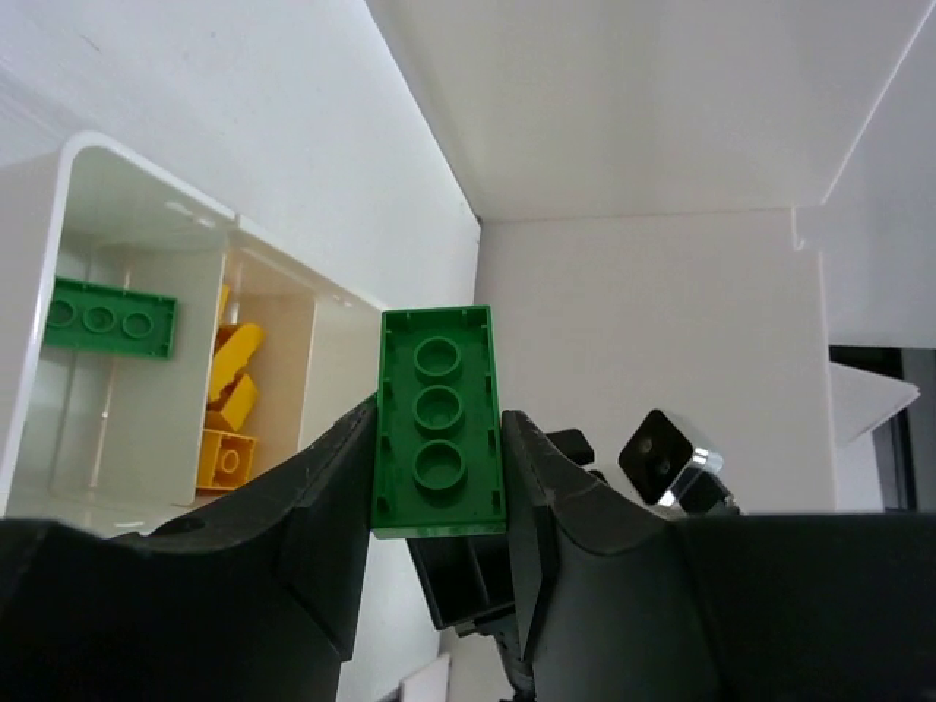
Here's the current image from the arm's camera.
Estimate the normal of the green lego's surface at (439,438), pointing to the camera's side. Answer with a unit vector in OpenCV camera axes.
x=-0.06, y=-0.64, z=-0.77
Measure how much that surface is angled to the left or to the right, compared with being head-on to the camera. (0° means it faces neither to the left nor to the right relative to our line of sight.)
7° left
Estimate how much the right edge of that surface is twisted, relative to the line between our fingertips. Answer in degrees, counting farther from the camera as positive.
-3
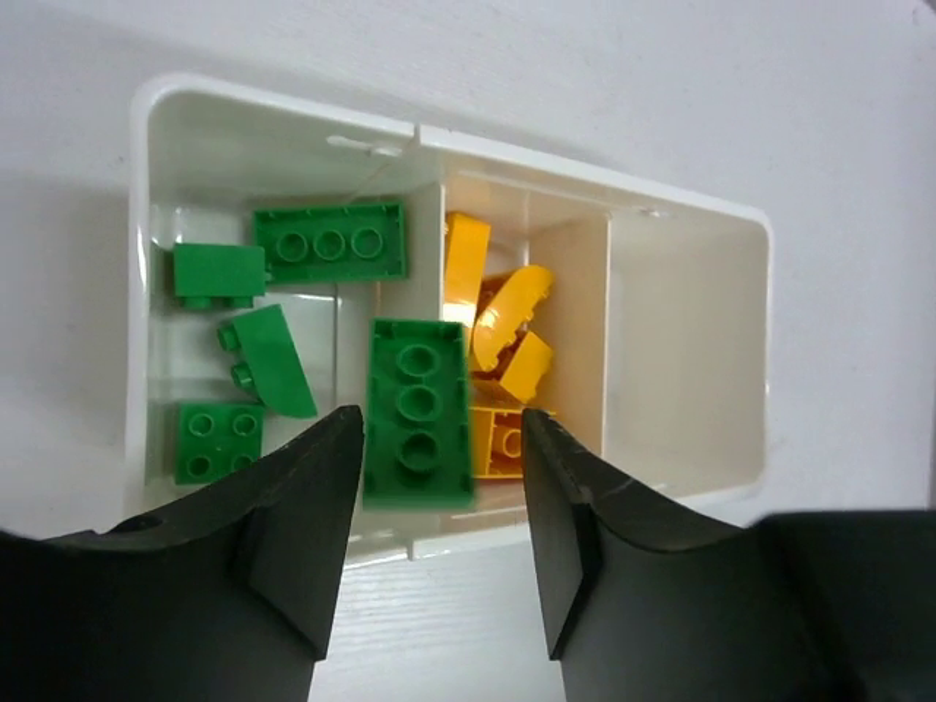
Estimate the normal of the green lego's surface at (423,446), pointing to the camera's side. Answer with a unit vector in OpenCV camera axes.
x=0.09, y=-0.53, z=-0.84
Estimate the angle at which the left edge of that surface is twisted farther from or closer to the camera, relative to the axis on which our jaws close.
6° closer
